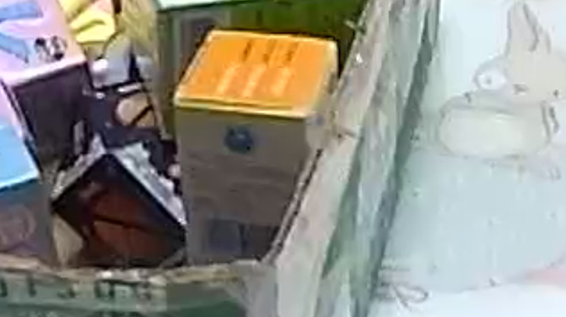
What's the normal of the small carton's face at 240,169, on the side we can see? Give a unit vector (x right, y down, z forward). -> x=-0.20, y=0.57, z=-0.80
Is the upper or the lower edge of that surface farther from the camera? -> the lower edge
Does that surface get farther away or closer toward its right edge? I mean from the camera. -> closer
